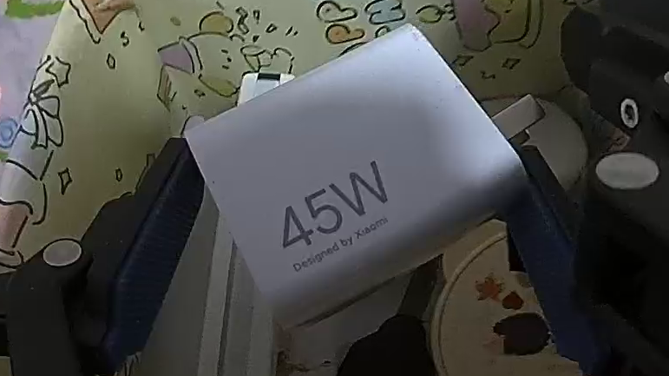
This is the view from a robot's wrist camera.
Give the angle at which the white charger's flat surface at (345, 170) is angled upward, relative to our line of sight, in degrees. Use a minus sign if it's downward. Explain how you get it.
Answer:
Normal (right, down, forward): x=-0.03, y=-0.29, z=-0.96
Result: 19
